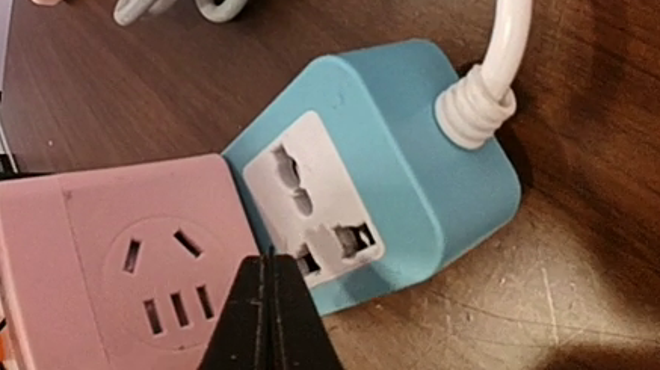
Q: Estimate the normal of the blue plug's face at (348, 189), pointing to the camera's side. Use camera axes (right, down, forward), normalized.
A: x=-0.70, y=0.25, z=-0.67
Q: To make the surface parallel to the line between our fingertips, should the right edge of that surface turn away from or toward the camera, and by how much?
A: turn it 52 degrees away from the camera
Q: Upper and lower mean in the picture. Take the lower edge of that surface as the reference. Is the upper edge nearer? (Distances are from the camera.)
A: yes
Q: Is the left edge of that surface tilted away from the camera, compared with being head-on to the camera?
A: yes
